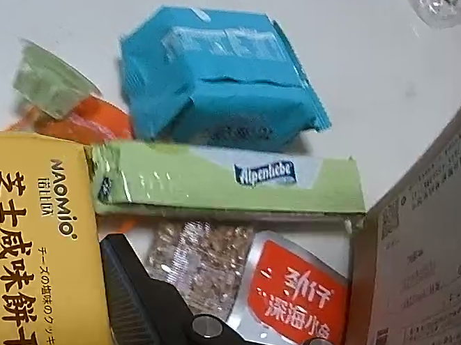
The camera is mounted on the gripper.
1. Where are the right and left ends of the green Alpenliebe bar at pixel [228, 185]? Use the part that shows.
[367, 195] and [84, 172]
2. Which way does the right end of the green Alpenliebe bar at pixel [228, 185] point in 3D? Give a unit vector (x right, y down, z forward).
[0.89, 0.09, 0.44]
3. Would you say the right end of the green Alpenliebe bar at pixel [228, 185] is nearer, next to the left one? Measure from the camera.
Nope.
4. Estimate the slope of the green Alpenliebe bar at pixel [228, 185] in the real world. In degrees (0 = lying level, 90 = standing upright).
5°.
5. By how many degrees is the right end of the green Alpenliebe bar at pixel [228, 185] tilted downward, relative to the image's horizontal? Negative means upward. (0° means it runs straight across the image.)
5
